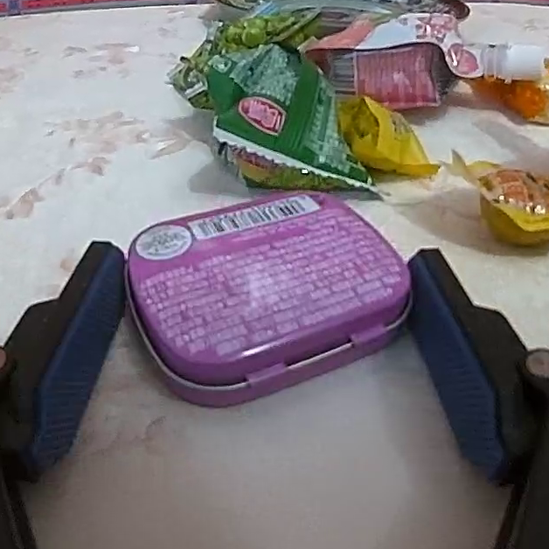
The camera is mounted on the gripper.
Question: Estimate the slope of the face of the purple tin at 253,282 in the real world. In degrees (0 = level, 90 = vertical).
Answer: 5°.

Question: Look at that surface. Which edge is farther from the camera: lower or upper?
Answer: Upper.

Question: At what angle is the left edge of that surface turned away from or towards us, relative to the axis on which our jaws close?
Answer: 0°.

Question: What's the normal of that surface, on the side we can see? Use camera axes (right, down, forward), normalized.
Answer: [0.03, -0.67, -0.74]

